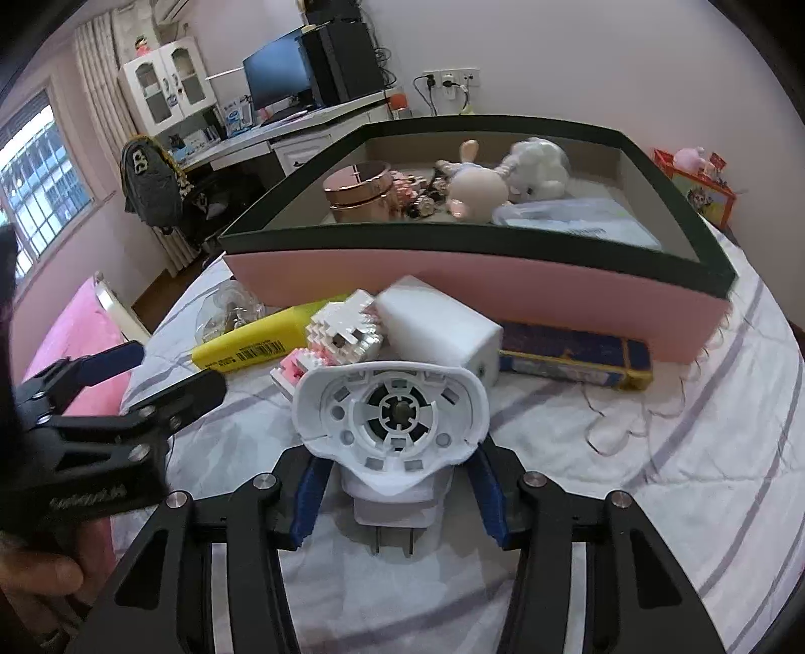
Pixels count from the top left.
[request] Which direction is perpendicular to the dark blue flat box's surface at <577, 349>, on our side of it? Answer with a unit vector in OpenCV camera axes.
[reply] x=-0.23, y=-0.58, z=-0.78
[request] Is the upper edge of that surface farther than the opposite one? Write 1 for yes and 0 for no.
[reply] 1
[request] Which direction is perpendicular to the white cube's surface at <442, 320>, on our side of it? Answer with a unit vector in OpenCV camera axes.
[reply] x=-0.16, y=-0.68, z=-0.72
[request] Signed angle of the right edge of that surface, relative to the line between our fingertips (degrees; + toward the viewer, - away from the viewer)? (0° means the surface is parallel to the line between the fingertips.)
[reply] 10
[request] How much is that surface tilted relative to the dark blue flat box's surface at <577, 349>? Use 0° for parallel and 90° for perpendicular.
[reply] 8 degrees
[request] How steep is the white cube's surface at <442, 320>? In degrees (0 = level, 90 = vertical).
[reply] 2 degrees
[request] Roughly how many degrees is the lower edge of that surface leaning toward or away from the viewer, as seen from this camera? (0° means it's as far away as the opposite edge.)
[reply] 44 degrees toward
